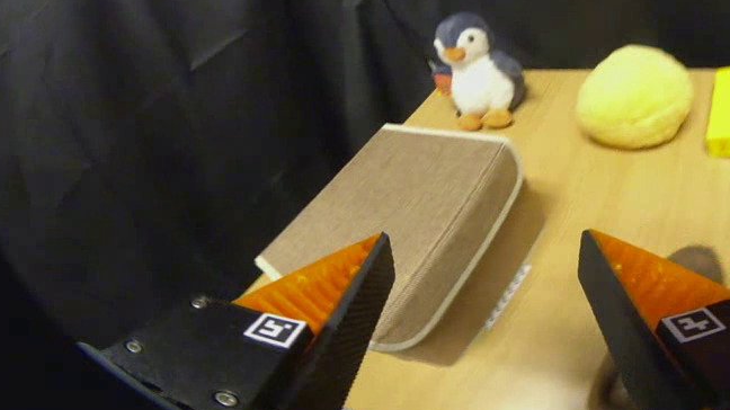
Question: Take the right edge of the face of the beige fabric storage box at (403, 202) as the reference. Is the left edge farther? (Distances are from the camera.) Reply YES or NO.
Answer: YES

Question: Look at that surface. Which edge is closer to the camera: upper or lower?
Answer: The lower edge.

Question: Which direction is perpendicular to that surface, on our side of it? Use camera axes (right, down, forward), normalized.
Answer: x=-0.53, y=-0.57, z=-0.63

